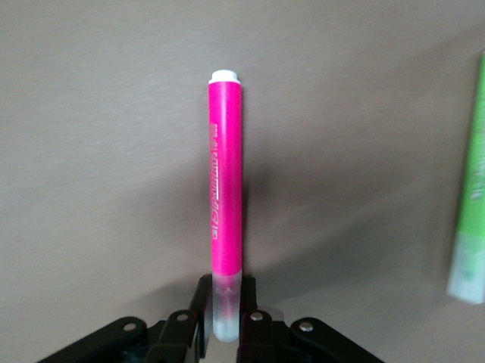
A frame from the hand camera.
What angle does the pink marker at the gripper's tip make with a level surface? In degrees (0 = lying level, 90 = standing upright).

0°

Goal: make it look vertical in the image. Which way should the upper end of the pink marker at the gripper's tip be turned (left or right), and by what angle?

0°

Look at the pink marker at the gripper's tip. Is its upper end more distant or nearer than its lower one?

nearer

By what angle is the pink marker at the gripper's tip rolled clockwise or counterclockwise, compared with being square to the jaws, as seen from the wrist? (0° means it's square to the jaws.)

2° clockwise

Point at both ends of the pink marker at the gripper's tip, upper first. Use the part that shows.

(226, 70) and (226, 341)

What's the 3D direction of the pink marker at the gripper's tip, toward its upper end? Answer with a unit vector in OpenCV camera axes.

x=0.01, y=-0.99, z=-0.12

